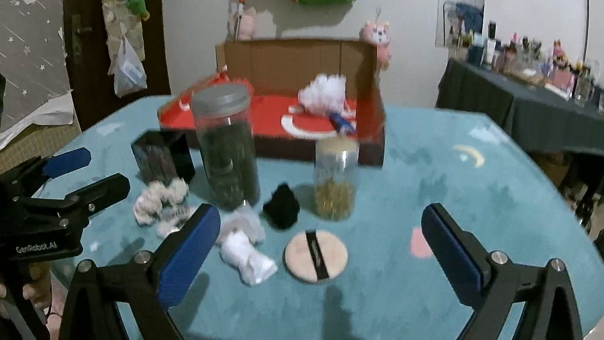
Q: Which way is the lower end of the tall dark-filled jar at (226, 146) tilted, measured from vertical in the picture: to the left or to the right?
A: Right
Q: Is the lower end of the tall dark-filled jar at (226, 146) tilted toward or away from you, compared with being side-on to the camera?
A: Away
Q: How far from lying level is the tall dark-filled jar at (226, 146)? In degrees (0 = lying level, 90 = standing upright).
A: 89 deg
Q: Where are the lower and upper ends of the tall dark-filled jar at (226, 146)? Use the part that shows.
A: (238, 209) and (218, 82)
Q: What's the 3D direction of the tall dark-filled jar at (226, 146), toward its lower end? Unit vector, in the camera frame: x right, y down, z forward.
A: [0.00, 0.82, 0.57]
